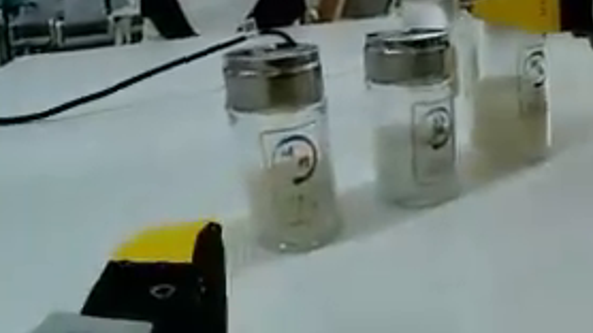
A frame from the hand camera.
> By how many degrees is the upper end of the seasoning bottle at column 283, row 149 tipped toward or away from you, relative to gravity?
3° away
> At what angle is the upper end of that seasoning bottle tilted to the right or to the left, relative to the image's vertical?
9° left
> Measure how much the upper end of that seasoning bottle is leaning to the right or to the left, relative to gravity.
1° left
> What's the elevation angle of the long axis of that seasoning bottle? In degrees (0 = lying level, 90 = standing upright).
87°
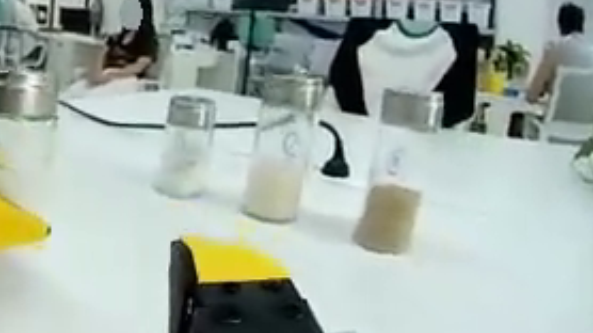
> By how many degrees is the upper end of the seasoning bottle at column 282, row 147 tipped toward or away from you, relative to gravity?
1° away
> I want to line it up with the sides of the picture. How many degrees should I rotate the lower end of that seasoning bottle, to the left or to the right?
Turn it 10° right
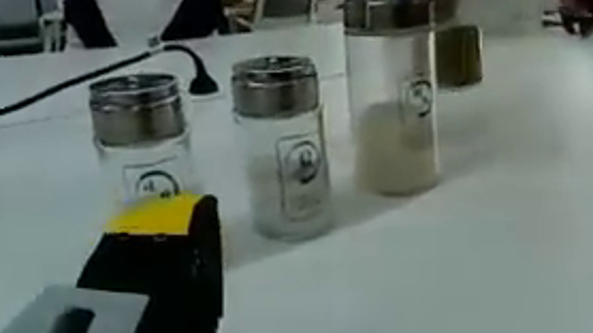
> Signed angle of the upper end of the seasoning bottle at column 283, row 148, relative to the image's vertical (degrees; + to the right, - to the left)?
-4
